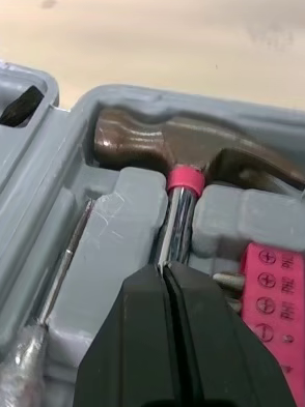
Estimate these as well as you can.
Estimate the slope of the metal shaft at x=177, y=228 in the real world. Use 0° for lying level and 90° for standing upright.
0 degrees.

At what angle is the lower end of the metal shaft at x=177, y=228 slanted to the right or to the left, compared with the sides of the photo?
13 degrees left.

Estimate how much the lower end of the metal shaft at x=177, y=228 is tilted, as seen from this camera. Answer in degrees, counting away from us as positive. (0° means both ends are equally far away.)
-39

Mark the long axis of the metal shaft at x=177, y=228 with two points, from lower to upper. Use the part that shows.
x=168, y=268 and x=186, y=188

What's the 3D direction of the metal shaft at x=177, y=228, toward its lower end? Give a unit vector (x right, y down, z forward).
(-0.21, 0.73, -0.65)

